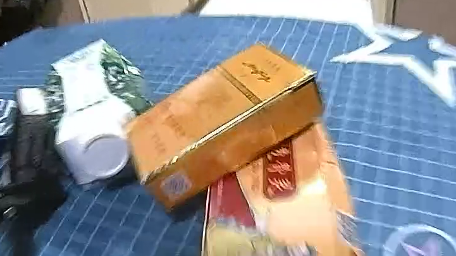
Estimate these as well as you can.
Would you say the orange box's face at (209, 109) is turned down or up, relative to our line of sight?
Up.
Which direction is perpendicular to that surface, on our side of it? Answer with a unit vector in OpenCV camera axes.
(-0.36, -0.70, -0.62)
